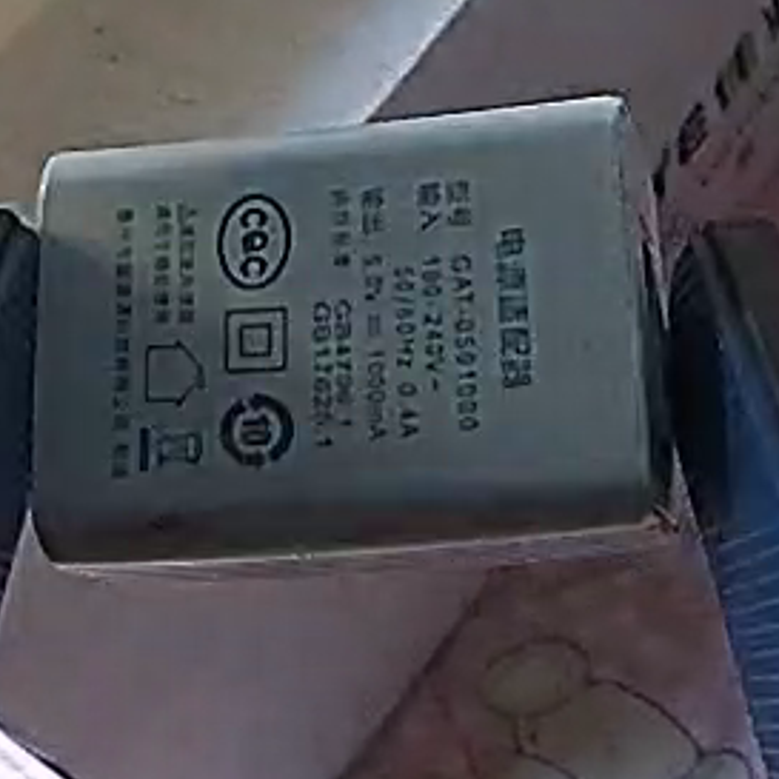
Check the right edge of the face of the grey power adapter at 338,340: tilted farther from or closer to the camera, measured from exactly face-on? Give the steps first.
Normal (right, down, forward): [-0.20, -0.18, -0.96]
Result: closer to the camera

